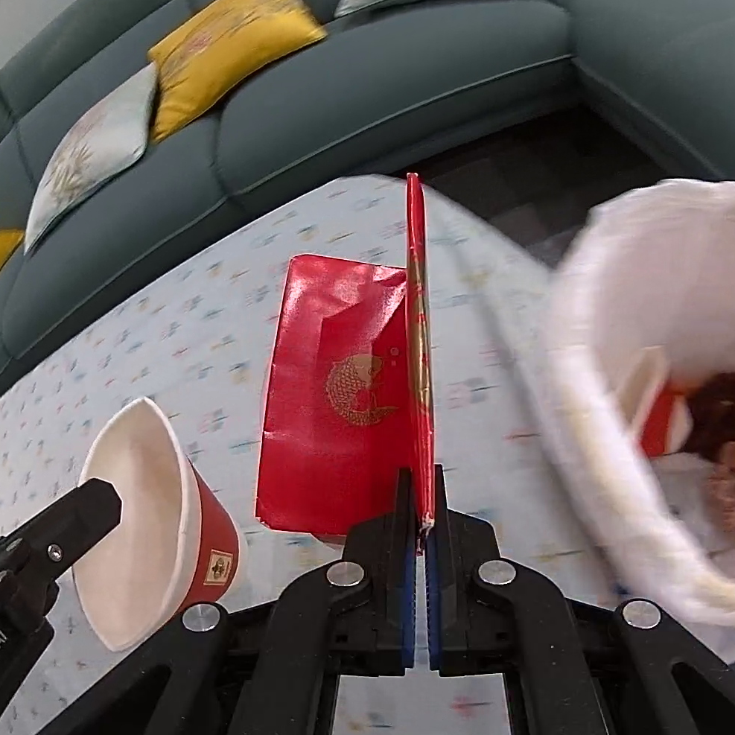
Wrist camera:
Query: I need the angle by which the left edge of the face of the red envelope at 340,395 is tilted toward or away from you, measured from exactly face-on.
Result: 0 deg.
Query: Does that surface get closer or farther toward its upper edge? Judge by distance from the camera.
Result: Farther.
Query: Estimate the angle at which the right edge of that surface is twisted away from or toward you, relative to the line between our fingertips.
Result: Away by 9 deg.
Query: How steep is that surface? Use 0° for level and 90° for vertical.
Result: 28 deg.
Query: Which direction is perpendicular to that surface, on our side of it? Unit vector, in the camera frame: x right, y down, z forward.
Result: (0.05, -0.36, -0.93)
